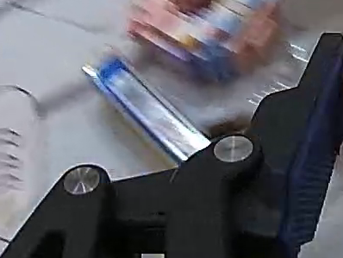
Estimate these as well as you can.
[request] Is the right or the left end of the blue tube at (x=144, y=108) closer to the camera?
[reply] The right end.
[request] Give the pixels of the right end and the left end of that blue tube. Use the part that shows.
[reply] (x=199, y=157) and (x=92, y=56)
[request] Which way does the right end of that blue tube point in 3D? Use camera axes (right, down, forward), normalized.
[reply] x=0.64, y=0.55, z=-0.53
